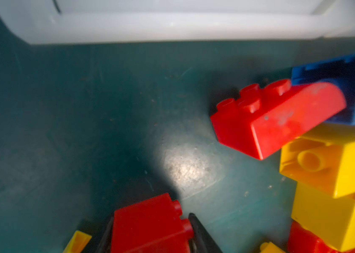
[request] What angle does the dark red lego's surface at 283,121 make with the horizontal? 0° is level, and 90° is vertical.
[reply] 5 deg.
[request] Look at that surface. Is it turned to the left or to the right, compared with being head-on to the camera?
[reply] To the right.
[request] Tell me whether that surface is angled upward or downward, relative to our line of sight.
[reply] Downward.
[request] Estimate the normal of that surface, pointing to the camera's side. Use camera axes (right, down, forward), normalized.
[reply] x=0.30, y=0.14, z=-0.94
